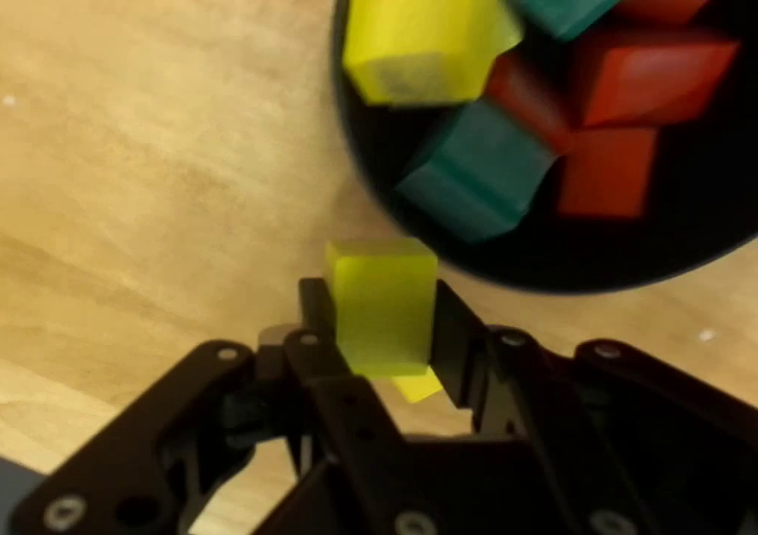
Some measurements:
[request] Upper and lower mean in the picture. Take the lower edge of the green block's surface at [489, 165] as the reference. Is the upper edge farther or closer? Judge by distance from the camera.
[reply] farther
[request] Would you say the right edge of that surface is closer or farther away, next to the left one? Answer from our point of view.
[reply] farther away
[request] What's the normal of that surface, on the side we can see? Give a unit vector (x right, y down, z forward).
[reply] [0.39, -0.15, -0.91]
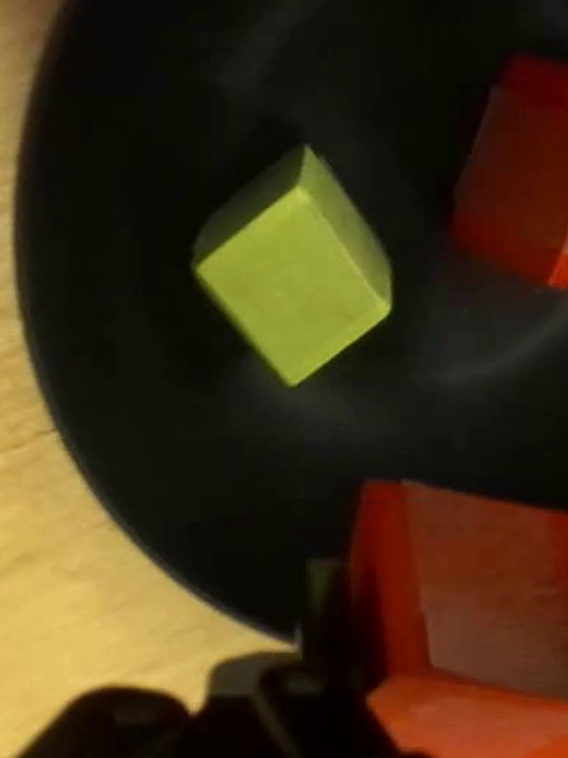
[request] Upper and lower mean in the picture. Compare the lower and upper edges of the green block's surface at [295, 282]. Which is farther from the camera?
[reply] lower
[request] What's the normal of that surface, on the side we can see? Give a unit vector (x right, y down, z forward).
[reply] [0.11, 0.37, -0.92]
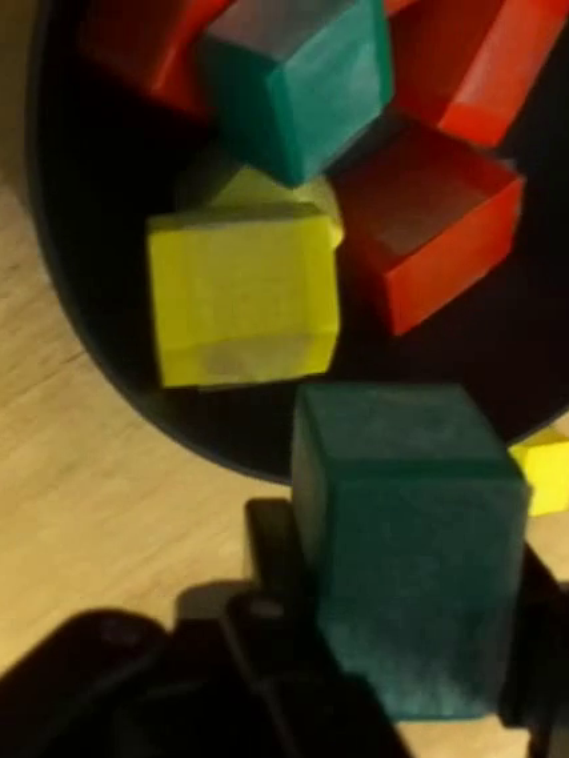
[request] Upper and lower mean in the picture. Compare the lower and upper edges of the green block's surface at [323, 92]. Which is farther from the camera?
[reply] lower
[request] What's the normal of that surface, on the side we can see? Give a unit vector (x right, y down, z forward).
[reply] [0.58, 0.43, -0.69]
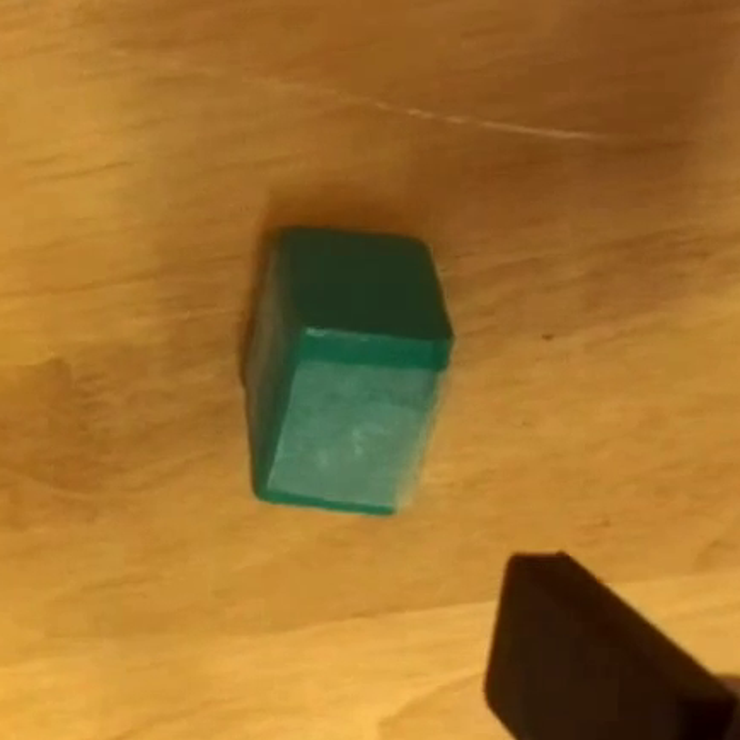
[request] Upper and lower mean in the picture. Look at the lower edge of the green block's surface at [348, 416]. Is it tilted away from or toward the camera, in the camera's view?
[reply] away
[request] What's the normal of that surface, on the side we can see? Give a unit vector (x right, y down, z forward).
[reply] [0.08, 0.55, -0.83]
